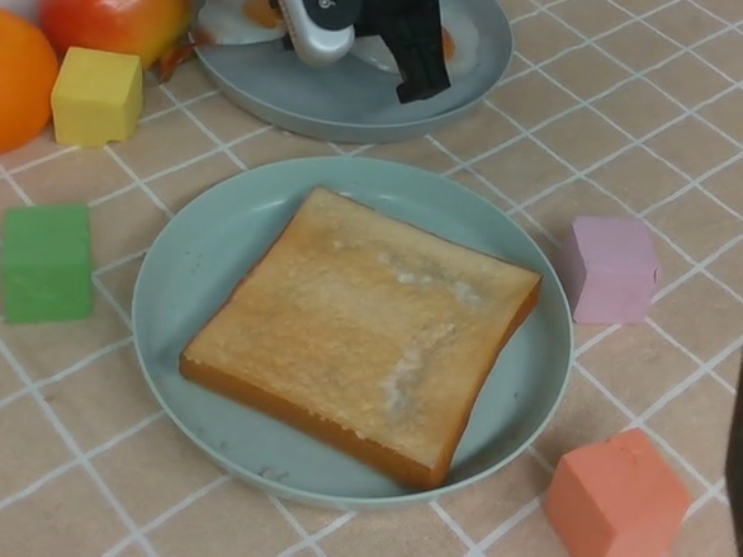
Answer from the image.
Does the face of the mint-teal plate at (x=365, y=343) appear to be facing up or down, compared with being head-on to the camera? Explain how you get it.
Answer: Normal (right, down, forward): [0.08, -0.67, -0.74]
Result: up
